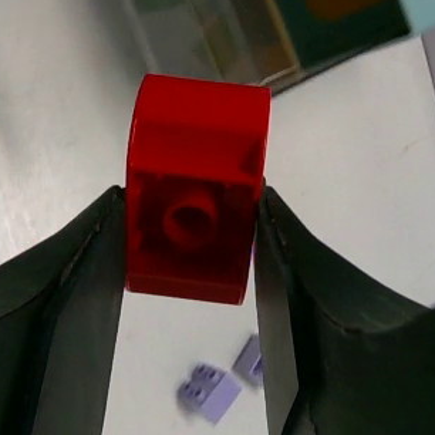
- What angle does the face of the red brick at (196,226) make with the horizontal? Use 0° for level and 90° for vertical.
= 44 deg
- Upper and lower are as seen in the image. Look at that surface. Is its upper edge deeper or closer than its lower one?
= closer
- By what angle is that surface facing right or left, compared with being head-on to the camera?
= left by 7 deg
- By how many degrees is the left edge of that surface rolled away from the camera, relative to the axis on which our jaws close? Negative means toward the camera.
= 4
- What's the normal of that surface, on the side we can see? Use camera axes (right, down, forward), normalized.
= [-0.08, 0.46, -0.88]
